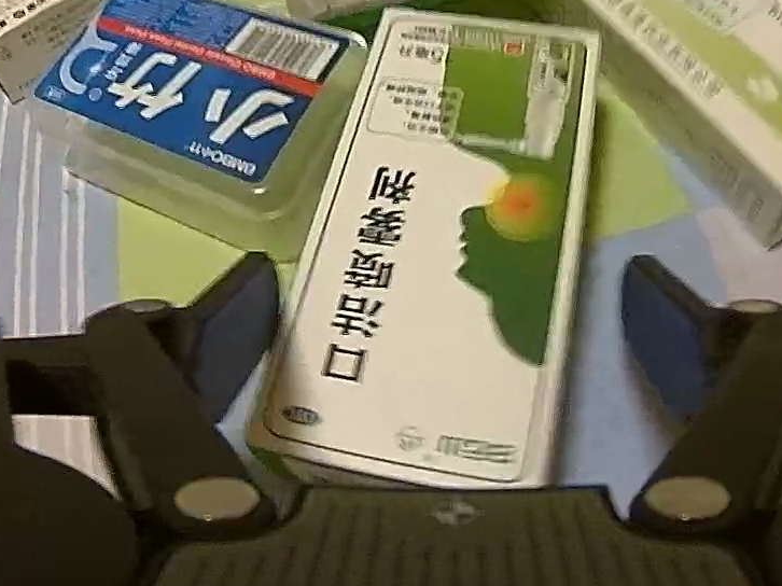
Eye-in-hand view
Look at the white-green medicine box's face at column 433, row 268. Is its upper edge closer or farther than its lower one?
Farther

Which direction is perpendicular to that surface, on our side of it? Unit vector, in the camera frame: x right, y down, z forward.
[-0.09, -0.41, -0.91]

